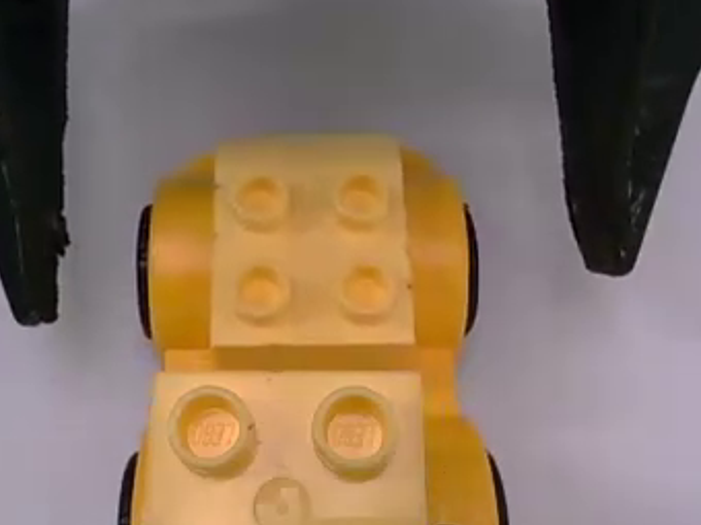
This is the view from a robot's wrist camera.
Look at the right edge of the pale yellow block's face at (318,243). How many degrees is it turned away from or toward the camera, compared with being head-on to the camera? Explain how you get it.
Normal (right, down, forward): [0.09, -0.42, -0.90]
Result: 3° away from the camera.

